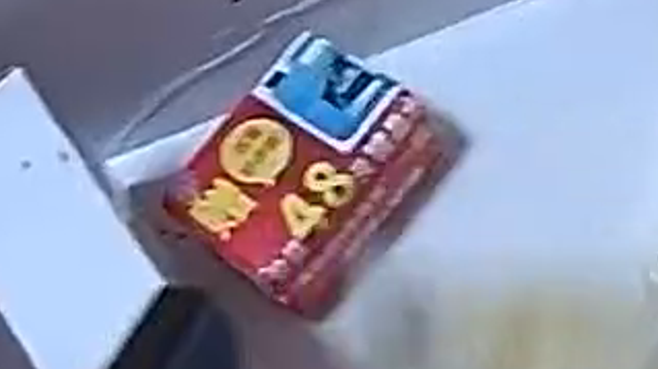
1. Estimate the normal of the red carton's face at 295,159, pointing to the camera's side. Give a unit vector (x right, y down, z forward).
(-0.29, -0.43, -0.86)
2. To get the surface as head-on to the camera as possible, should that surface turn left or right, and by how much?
Turn it right by 20°
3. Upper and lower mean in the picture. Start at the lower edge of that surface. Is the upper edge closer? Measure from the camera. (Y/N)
N
